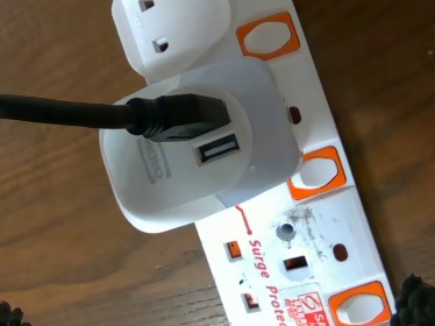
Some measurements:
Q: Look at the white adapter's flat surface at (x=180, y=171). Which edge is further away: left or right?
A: left
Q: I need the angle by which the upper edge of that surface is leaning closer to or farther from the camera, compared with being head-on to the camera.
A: closer by 6°
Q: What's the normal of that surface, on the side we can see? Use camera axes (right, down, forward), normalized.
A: x=-0.25, y=0.08, z=-0.96
